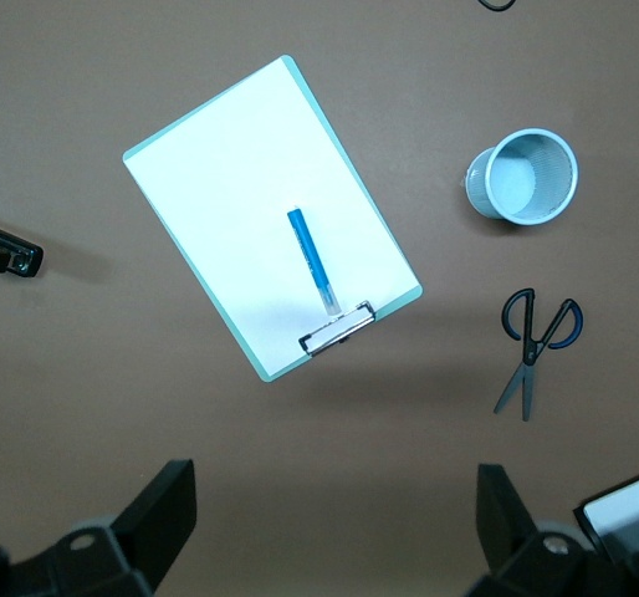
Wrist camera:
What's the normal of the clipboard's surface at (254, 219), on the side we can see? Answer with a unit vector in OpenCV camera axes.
(-0.09, 0.14, -0.99)
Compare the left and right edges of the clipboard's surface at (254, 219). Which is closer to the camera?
the right edge
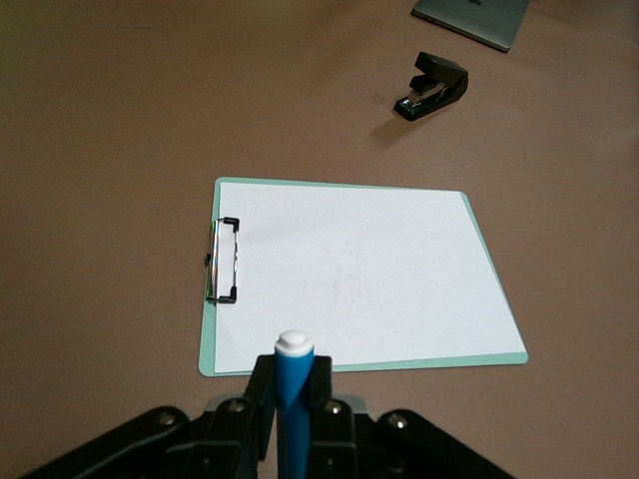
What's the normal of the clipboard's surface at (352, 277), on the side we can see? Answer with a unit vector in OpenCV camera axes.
(0.18, -0.57, -0.80)
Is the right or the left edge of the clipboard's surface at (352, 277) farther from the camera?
the right edge
